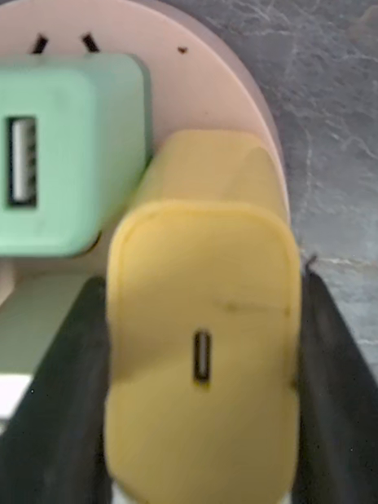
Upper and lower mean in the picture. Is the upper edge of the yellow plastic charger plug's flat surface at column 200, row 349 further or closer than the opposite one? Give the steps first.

Normal (right, down, forward): [-0.06, 0.32, -0.95]
Result: Closer.

